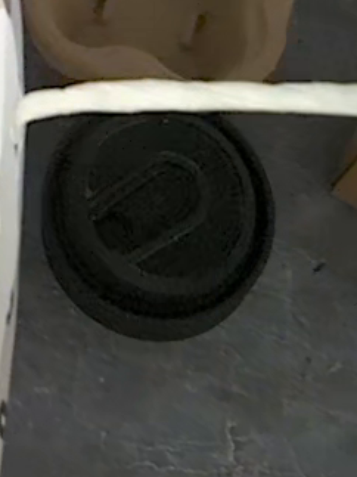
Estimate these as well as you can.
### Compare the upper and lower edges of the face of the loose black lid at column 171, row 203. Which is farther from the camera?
the upper edge

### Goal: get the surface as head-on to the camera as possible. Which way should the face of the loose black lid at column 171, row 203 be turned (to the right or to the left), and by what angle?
turn it to the left by 9 degrees

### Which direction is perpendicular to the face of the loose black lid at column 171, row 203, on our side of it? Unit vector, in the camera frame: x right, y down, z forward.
x=0.16, y=-0.20, z=-0.97

